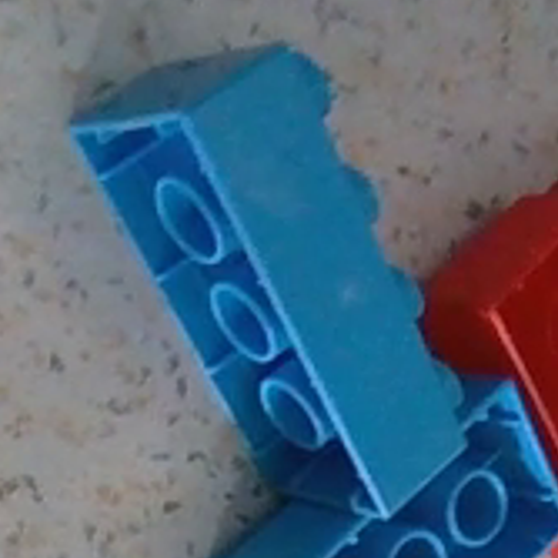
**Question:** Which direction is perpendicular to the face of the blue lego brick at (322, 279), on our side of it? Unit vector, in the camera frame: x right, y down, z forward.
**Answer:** [0.56, 0.01, -0.83]

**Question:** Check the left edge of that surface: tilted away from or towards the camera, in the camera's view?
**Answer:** Towards

